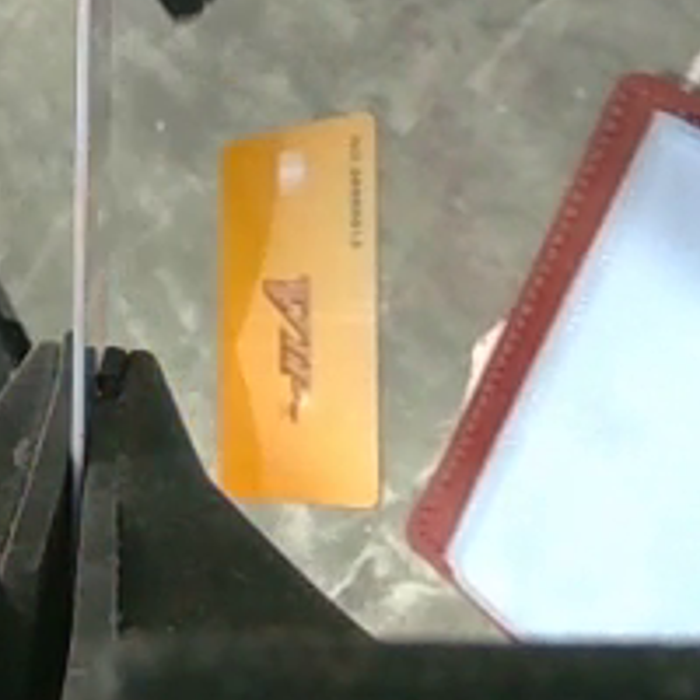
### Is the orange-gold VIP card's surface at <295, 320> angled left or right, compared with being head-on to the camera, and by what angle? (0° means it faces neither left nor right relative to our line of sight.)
48° left

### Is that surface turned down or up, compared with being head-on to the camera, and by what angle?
4° up

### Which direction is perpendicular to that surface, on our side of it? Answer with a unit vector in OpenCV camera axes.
(-0.72, -0.03, -0.69)

